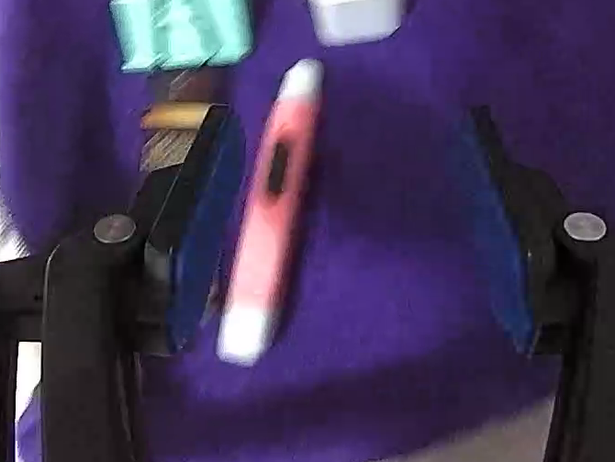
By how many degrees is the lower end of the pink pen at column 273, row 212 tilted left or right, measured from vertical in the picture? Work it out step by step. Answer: Ends: lower column 245, row 365; upper column 303, row 57
Result: left by 11 degrees
